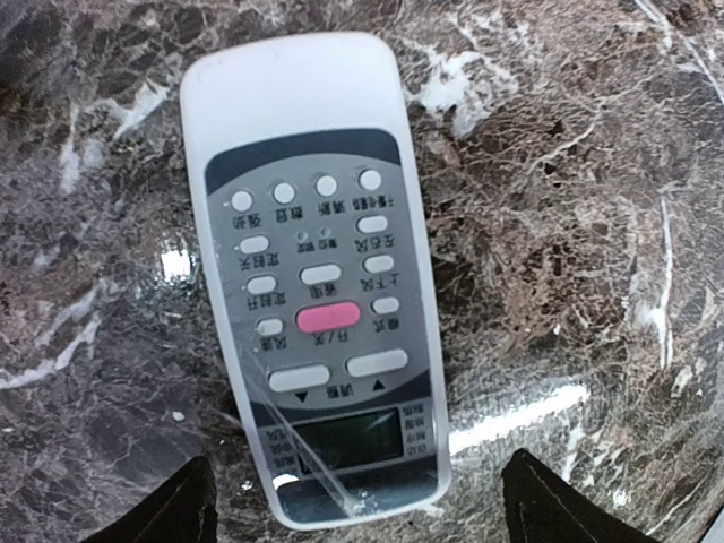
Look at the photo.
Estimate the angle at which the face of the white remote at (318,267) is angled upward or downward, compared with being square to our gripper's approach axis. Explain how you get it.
Normal (right, down, forward): (0.14, 0.11, -0.98)
Fingers: (-0.02, -0.40, 0.92)
Result: 17 degrees up
